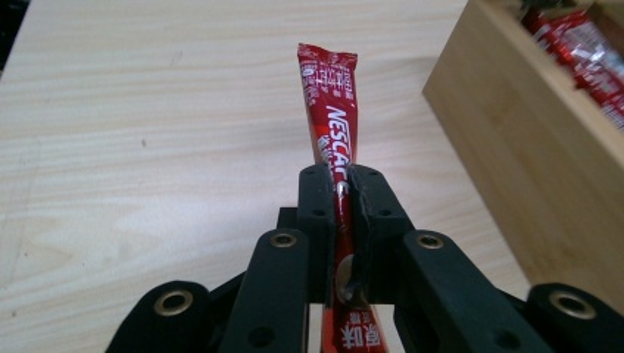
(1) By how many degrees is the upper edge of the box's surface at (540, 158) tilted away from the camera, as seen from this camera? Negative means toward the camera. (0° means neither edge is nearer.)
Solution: -7
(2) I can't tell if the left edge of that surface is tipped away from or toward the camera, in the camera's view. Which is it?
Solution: away
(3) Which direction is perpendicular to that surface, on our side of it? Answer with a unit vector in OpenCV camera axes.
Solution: x=-0.97, y=0.12, z=-0.21
